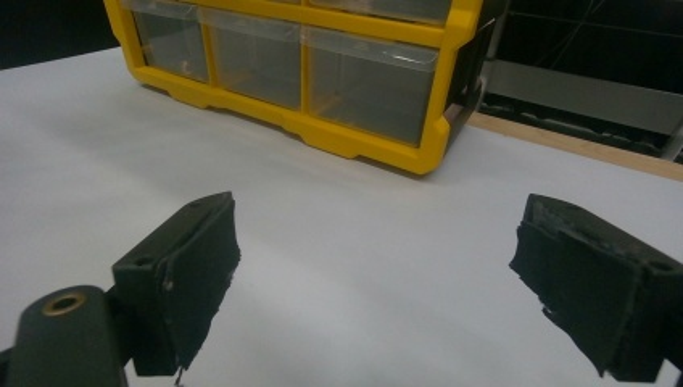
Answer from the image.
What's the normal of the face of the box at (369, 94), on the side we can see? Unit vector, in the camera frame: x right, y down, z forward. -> x=-0.51, y=0.49, z=-0.70
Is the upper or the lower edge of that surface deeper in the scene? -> the lower edge
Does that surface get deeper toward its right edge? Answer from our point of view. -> no
